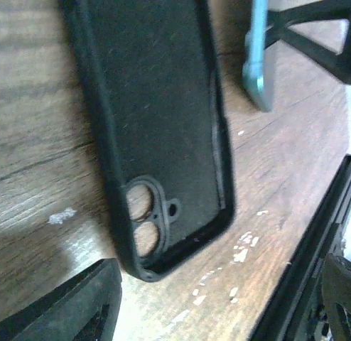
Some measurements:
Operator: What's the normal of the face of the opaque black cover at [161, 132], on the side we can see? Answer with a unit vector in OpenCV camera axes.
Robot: (0.72, 0.02, -0.69)
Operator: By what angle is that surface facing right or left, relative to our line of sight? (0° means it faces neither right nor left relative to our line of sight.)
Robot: 43 degrees right
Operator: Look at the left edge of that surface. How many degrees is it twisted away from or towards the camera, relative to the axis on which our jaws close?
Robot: 55 degrees towards the camera
